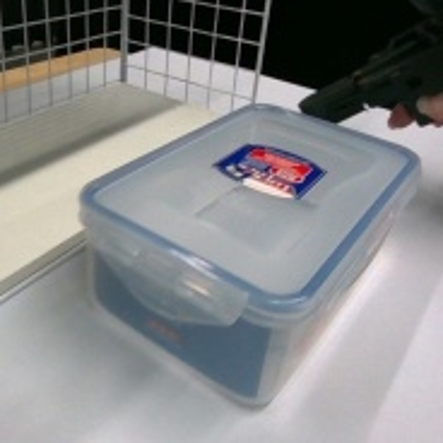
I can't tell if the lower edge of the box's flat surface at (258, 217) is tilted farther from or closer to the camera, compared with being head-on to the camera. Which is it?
Closer to the camera
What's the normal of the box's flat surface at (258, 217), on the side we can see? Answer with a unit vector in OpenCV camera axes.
x=0.12, y=-0.82, z=-0.56
